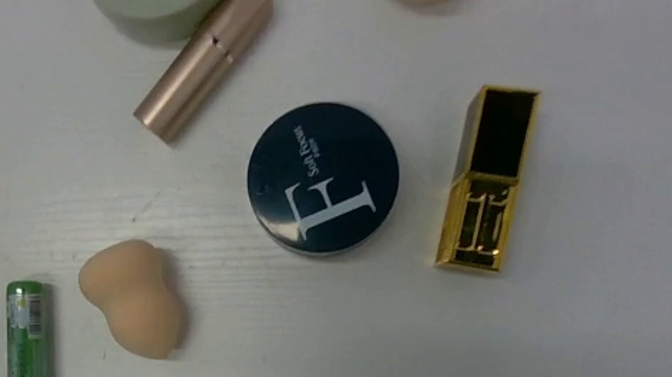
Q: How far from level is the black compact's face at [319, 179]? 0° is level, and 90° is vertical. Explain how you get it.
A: Normal (right, down, forward): [0.02, -0.19, -0.98]
Up: [0.04, -0.20, -0.98]
Result: 1 deg
